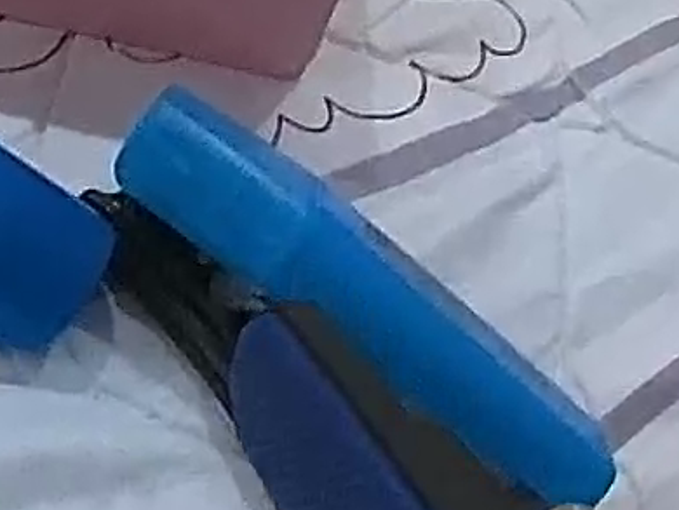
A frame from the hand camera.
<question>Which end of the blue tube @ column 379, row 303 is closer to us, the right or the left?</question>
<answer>Left.</answer>
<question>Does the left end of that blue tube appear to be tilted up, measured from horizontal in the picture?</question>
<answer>Yes.</answer>
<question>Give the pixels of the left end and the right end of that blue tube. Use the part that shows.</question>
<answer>column 137, row 120 and column 610, row 488</answer>
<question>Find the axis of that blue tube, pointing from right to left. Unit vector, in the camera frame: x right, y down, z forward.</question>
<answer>[-0.78, -0.58, -0.21]</answer>
